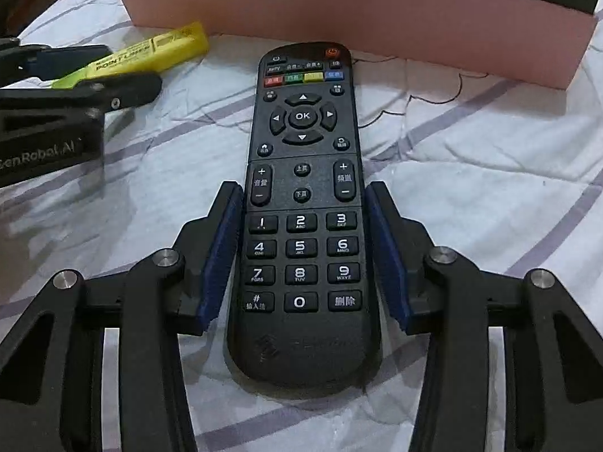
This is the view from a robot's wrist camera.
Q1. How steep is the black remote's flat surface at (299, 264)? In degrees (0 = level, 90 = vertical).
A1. 2 degrees

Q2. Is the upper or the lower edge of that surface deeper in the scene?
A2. Upper

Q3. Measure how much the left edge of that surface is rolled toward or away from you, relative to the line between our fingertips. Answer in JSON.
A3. {"direction": "away", "degrees": 7}

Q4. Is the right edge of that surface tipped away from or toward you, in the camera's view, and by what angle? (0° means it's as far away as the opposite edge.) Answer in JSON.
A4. {"direction": "toward", "degrees": 7}

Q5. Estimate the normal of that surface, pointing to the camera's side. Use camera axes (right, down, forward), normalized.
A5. [-0.12, -0.42, -0.90]

